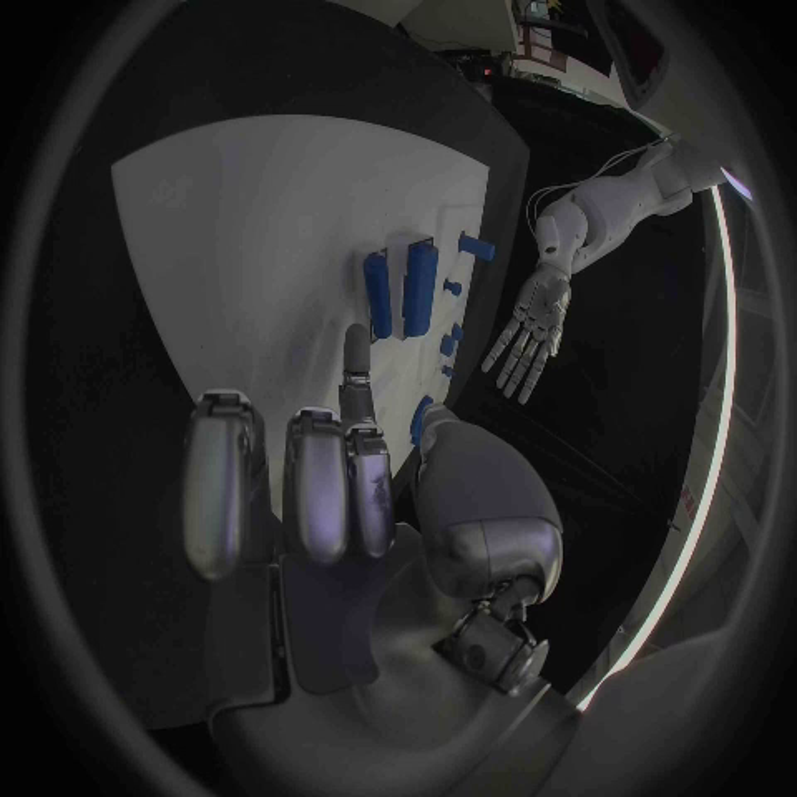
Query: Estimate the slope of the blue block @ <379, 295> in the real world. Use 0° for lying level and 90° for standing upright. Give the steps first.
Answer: Ends: upper <375, 253>; lower <383, 338>
Axis, lower to upper (right, down, forward): [-0.03, -0.51, -0.86]
Up: [0.81, 0.44, -0.39]
Result: 5°.
